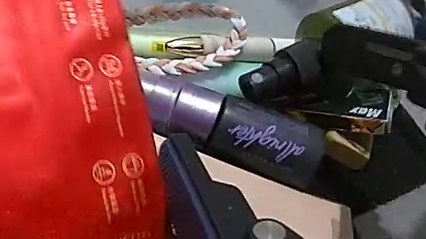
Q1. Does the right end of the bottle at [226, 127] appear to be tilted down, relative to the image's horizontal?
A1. yes

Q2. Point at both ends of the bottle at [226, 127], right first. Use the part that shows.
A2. [316, 169] and [135, 84]

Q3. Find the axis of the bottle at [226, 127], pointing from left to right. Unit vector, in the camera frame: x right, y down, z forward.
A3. [0.90, 0.43, -0.02]

